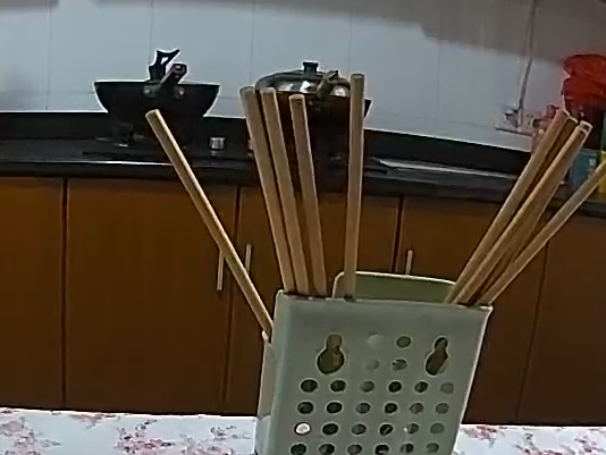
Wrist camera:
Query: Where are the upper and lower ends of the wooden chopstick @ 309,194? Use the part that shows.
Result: 295,93 and 321,295
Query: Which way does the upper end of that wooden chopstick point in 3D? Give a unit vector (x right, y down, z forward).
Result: (-0.10, -0.84, -0.54)
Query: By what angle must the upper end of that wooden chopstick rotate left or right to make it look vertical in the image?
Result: Turn it 7 degrees right.
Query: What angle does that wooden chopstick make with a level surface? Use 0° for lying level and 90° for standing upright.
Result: 63 degrees.
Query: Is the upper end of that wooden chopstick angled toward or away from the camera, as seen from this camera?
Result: Toward the camera.
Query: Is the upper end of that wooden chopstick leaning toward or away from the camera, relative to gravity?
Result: Toward the camera.
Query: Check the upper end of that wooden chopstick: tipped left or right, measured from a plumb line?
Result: Left.
